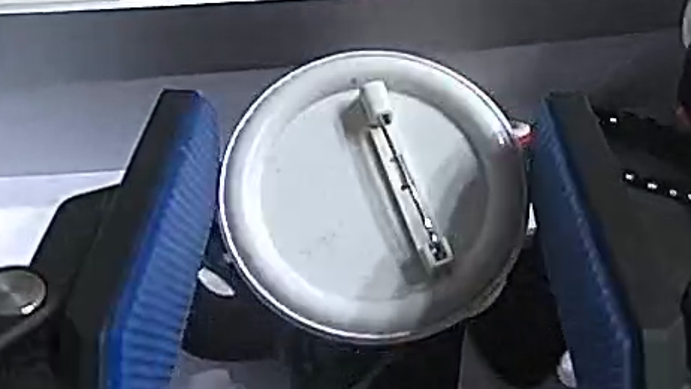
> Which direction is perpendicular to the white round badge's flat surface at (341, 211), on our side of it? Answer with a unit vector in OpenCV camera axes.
[0.03, -0.24, -0.97]
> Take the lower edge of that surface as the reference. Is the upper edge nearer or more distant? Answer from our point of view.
more distant
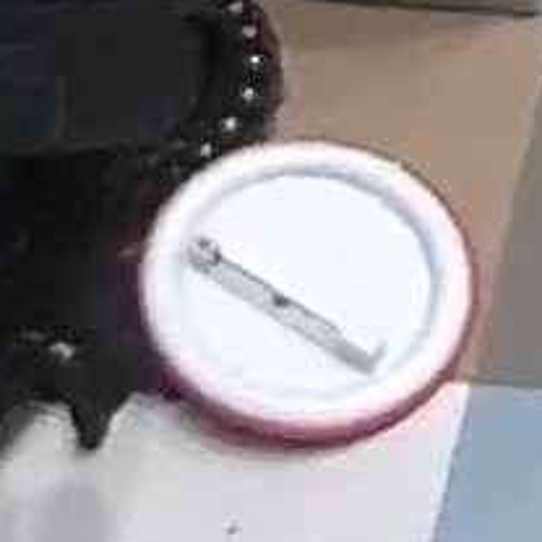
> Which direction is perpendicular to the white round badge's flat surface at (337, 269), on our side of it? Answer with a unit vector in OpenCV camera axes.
[-0.09, -0.45, -0.89]
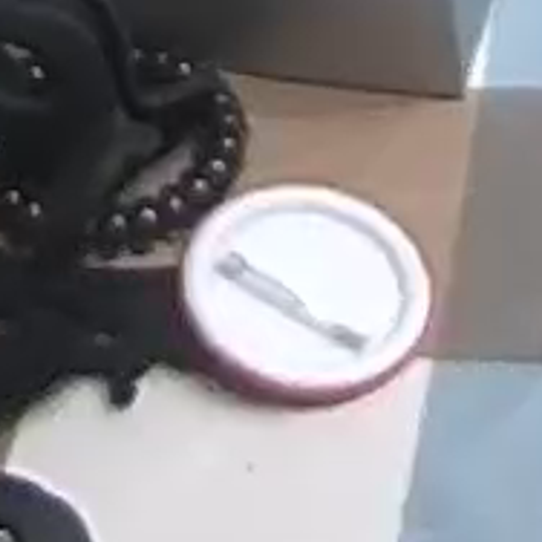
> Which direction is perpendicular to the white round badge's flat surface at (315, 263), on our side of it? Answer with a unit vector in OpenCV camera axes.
[0.15, -0.48, -0.87]
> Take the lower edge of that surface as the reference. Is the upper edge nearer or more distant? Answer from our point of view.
more distant
